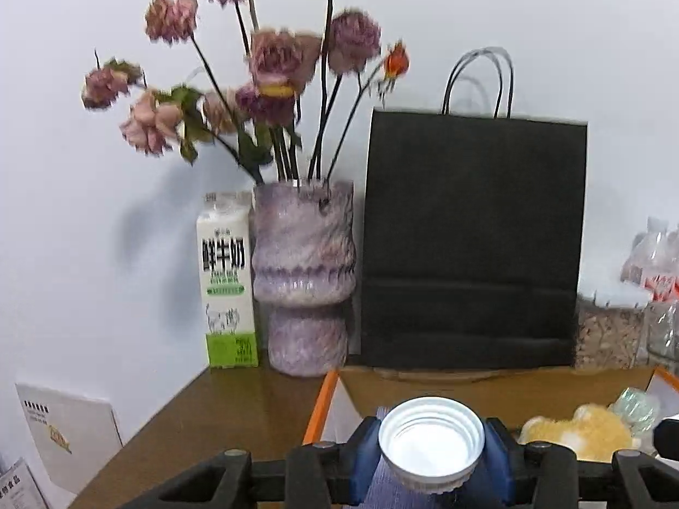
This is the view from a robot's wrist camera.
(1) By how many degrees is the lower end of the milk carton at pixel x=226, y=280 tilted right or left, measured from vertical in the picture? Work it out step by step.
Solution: Ends: lower x=235, y=368; upper x=223, y=192
Result: Right by 4 deg.
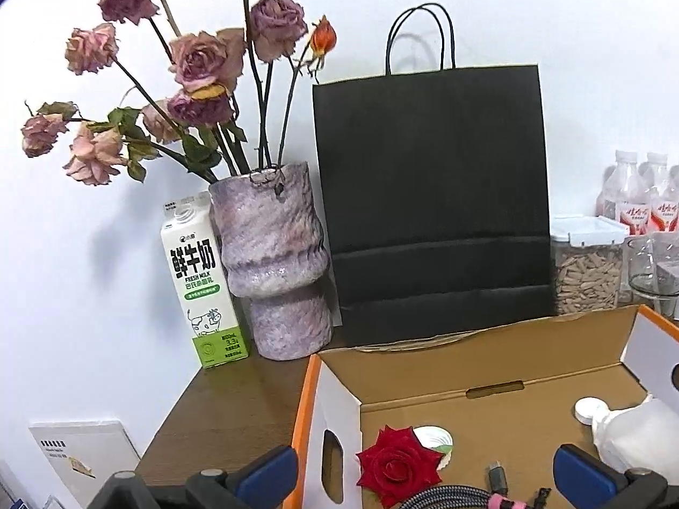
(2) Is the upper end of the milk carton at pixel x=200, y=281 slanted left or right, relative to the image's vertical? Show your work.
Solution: Ends: upper x=180, y=198; lower x=226, y=363
Result: Left.
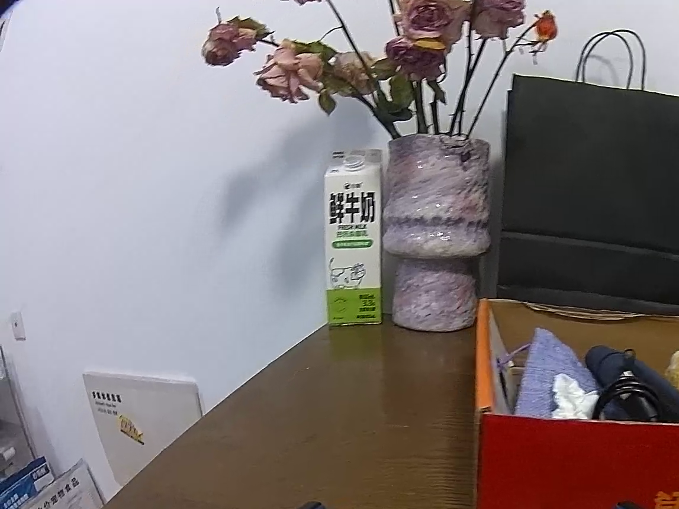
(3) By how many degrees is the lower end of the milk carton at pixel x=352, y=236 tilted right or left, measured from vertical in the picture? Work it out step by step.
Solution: Ends: lower x=353, y=324; upper x=354, y=150
Result: Left by 1 deg.
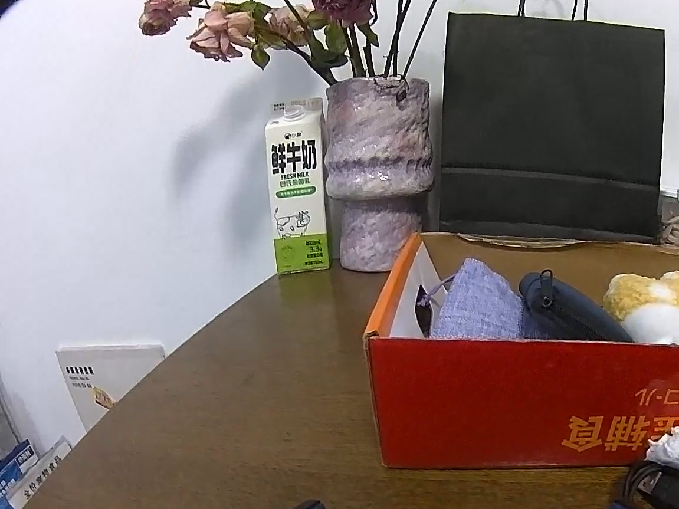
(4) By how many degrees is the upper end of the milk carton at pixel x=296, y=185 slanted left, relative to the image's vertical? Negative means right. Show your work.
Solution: Ends: upper x=292, y=100; lower x=304, y=271
Result: 4
